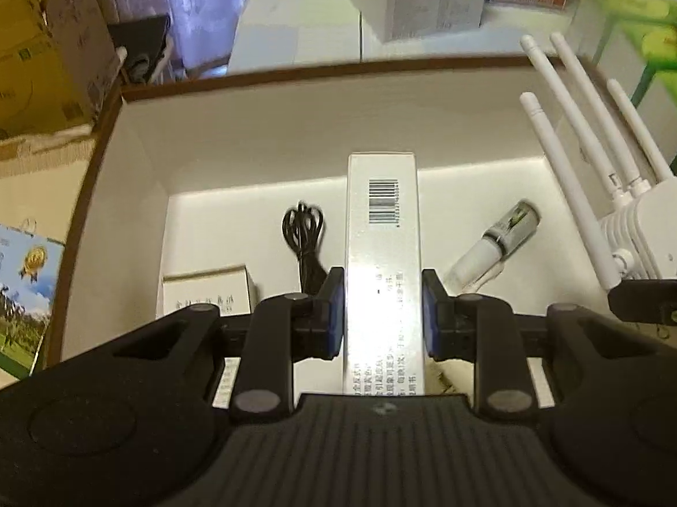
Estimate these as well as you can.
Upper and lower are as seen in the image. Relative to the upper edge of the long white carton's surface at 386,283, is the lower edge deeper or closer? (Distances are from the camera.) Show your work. Normal (right, down, forward): (-0.10, -0.33, -0.94)
Result: closer
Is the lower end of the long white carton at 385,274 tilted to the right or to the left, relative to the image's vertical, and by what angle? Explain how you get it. Ends: lower 384,395; upper 386,152
Result: 0 degrees
